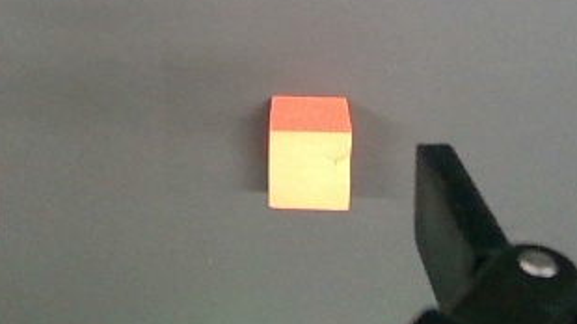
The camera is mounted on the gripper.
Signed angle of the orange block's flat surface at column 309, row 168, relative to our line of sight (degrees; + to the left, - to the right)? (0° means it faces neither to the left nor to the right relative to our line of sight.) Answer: -3
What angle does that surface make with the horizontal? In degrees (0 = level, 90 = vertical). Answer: 3 degrees.
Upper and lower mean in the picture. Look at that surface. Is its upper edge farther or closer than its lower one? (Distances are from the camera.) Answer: Closer.
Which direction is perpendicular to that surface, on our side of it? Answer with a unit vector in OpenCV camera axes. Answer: [0.01, 0.44, -0.90]
